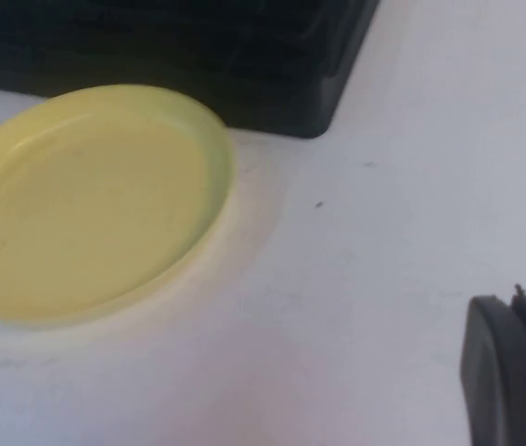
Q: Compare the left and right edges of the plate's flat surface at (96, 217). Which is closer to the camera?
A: The right edge
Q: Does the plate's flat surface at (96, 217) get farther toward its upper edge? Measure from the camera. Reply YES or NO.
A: YES
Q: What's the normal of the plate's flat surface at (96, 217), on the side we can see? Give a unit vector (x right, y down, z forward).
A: (-0.09, -0.65, -0.76)
